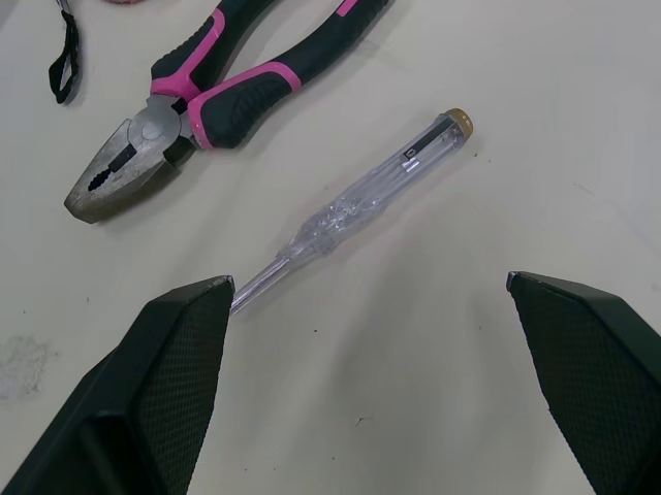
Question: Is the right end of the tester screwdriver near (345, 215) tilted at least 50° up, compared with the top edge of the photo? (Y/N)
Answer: N

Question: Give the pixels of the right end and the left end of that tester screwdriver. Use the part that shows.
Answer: (469, 117) and (228, 308)

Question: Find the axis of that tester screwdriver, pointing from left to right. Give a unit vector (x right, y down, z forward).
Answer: [0.78, -0.62, -0.02]

